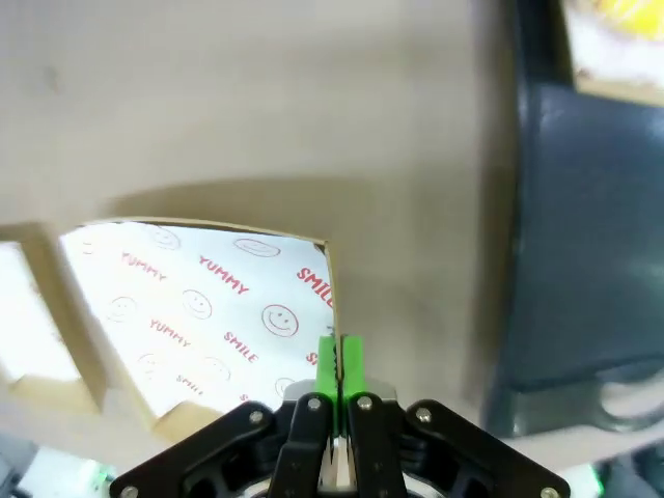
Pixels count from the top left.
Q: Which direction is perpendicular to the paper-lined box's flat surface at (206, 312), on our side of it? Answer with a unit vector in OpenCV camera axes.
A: (-0.22, 0.47, -0.85)
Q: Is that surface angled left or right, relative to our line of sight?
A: left
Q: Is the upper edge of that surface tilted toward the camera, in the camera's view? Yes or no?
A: yes
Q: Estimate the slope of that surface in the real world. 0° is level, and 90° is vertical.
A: 9°
